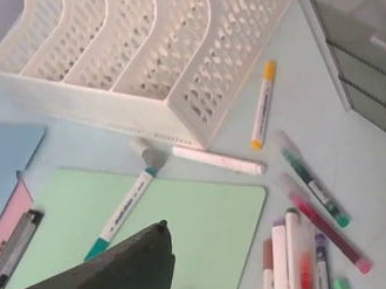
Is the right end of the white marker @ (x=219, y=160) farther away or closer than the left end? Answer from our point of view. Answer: Closer
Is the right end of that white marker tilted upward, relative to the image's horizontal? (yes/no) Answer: No
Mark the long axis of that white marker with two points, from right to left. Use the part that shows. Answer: (x=265, y=171) and (x=172, y=149)
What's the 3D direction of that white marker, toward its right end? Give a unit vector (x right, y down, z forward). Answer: (0.75, 0.16, -0.64)
